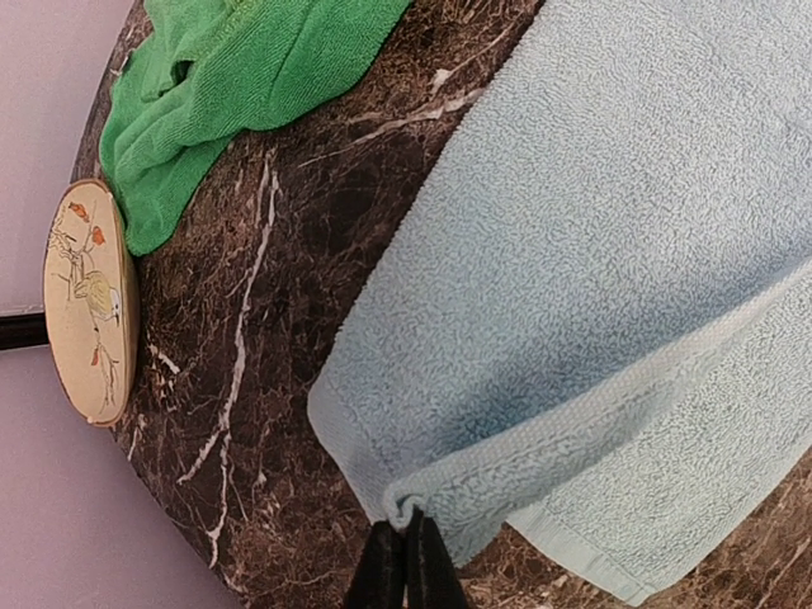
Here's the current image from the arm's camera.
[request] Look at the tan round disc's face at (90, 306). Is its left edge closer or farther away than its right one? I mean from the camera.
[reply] Farther away.
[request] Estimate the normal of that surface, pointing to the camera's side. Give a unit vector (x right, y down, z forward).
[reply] [-0.44, 0.06, -0.90]
